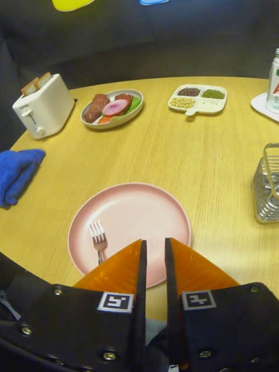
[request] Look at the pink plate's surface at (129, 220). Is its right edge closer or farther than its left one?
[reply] closer
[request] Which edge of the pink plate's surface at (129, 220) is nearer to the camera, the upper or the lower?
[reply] the lower edge
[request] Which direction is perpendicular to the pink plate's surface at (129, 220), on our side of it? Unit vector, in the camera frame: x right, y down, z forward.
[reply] x=-0.27, y=-0.50, z=-0.82
